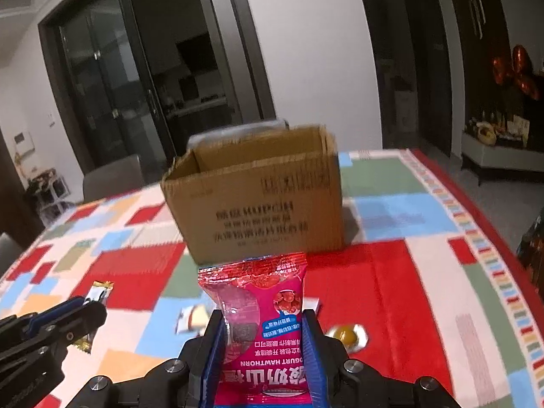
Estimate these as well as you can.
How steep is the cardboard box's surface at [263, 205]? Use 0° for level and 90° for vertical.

88°.

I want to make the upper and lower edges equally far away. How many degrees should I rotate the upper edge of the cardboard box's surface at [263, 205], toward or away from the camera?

Turn it away from the camera by 32°.

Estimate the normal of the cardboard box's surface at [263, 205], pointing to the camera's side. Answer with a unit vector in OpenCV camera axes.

x=-0.06, y=0.52, z=-0.85

